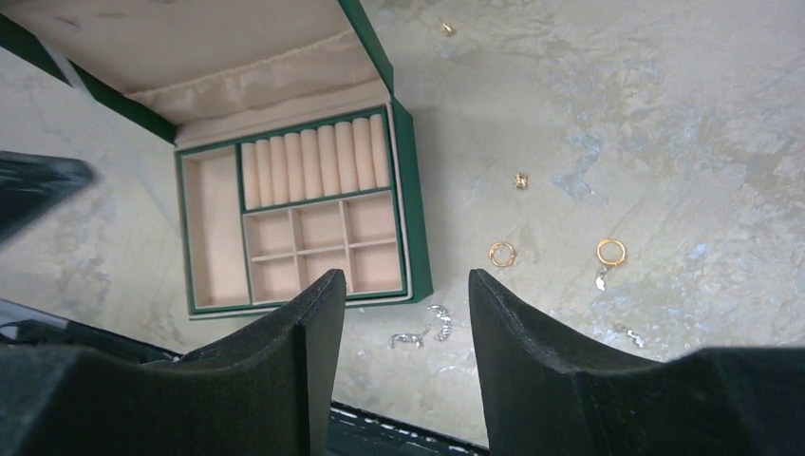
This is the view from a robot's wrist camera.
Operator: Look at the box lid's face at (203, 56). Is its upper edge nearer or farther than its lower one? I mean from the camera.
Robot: nearer
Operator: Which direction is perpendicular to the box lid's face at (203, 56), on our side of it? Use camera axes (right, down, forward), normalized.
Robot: (0.03, 0.93, -0.37)
